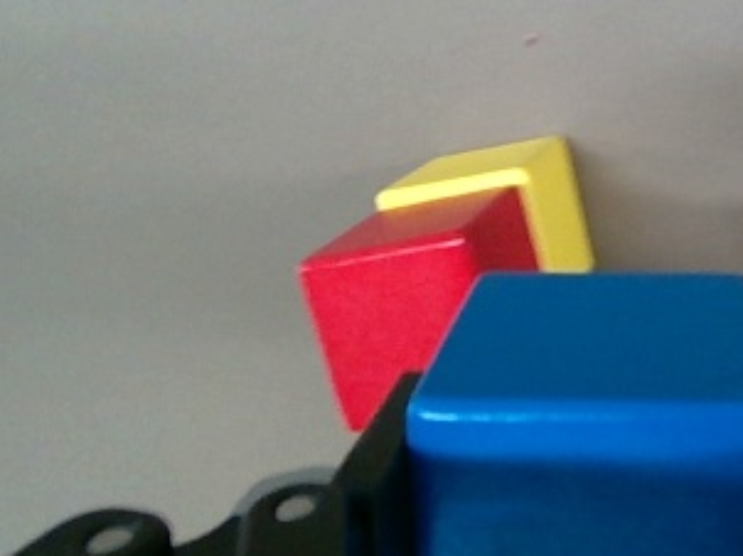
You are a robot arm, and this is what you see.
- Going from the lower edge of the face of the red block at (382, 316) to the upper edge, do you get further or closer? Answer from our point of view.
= closer
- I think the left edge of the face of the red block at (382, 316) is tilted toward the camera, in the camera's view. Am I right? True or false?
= false
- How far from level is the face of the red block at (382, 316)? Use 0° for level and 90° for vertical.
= 3 deg
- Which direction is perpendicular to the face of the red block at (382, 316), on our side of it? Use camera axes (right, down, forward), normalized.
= x=-0.47, y=0.33, z=-0.82
